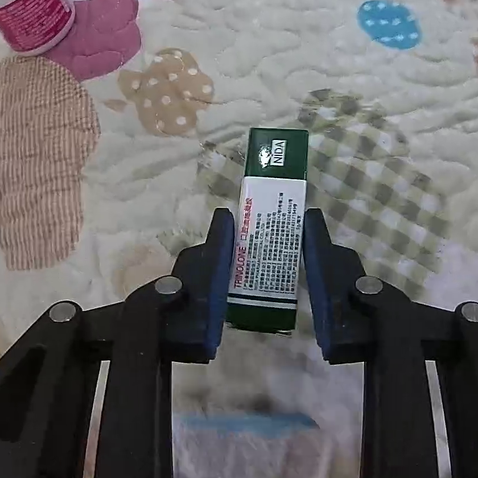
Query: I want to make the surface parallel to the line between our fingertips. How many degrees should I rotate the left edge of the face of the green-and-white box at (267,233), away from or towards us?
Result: turn it 2° towards us
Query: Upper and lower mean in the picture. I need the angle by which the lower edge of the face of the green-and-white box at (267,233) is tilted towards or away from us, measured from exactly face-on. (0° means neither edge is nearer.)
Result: 11° towards
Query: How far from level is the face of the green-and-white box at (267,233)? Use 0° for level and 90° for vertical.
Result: 6°
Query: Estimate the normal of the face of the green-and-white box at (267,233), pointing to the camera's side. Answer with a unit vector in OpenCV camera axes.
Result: x=-0.10, y=-0.18, z=-0.98
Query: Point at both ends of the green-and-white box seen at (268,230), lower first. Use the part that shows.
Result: (257,332) and (279,127)
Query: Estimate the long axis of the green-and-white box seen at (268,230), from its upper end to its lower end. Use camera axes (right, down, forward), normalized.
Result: x=-0.13, y=0.98, z=-0.17
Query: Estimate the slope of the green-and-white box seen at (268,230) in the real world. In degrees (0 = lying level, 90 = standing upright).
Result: 3°
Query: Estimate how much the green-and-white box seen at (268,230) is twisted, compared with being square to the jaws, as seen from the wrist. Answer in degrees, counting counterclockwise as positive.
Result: -8
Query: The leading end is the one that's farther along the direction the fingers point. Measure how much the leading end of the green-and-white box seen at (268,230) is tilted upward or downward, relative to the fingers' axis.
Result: 48° up
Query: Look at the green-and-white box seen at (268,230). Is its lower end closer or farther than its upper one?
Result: closer
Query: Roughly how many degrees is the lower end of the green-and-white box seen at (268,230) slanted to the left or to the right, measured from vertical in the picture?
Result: 6° left
